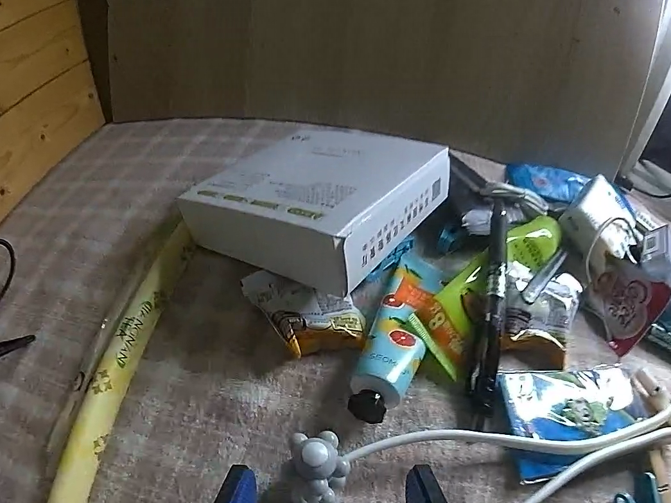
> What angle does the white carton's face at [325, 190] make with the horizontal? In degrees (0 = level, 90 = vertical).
13 degrees
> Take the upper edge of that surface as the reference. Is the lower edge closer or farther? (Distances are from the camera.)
closer
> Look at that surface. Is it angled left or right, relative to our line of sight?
left
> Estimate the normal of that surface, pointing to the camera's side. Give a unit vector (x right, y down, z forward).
x=-0.12, y=-0.81, z=-0.57
